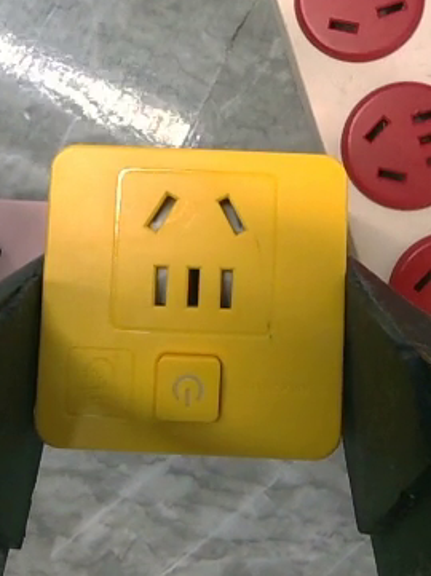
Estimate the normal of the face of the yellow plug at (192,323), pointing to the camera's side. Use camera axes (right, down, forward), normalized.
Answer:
x=0.00, y=0.00, z=-1.00
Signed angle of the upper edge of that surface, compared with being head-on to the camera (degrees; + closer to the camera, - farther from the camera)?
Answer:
3
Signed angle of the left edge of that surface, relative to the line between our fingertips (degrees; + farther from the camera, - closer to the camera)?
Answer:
-1
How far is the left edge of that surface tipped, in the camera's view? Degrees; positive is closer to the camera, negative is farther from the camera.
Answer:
-2
